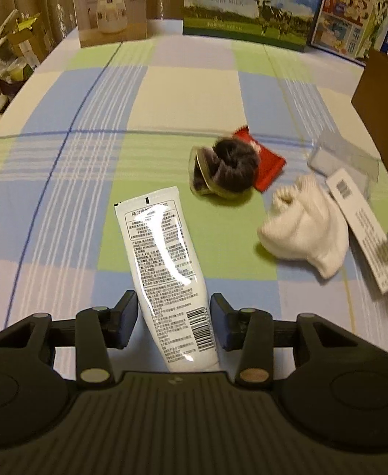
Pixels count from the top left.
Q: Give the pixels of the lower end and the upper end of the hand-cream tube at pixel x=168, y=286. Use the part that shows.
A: x=196, y=376 and x=142, y=194
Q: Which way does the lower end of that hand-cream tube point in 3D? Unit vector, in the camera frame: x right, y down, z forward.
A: x=0.30, y=0.94, z=-0.18
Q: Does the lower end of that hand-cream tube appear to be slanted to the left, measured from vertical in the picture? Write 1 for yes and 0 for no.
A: 0
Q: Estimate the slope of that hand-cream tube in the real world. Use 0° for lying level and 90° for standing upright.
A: 15°
